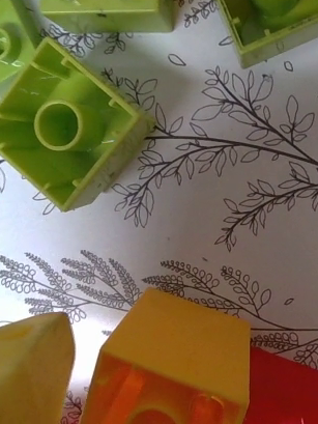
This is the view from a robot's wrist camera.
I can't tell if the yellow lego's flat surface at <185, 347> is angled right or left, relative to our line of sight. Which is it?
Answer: Right
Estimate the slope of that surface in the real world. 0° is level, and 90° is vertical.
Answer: 87 deg
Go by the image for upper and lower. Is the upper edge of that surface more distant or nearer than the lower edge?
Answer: More distant
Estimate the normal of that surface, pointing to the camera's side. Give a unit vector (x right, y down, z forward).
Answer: x=0.25, y=-0.96, z=-0.15
